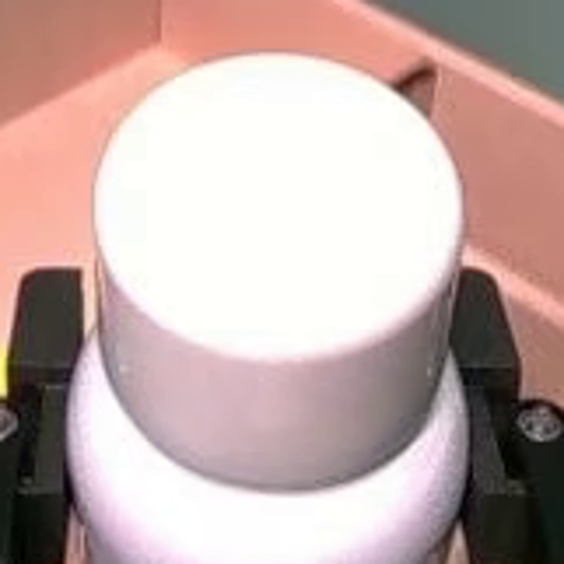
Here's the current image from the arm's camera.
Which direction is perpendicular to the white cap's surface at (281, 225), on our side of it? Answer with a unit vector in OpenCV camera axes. (0.01, -0.62, -0.78)
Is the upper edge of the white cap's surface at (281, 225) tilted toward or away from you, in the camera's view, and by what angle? 41° away from me
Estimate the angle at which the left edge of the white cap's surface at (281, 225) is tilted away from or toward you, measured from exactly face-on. 1° toward me
